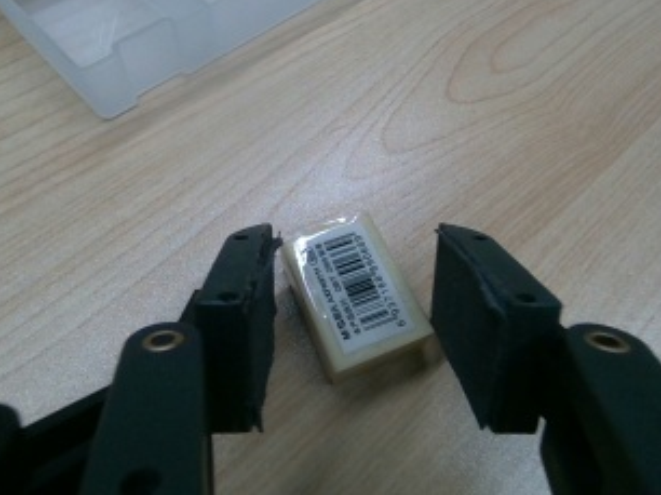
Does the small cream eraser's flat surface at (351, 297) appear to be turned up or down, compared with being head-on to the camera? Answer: Up
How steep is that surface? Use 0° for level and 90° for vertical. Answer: 0 degrees
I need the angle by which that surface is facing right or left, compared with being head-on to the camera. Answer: 6 degrees right
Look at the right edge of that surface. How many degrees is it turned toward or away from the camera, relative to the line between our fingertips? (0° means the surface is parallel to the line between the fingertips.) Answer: 1 degree away
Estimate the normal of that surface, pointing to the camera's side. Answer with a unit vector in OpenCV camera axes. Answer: [0.05, -0.45, -0.89]
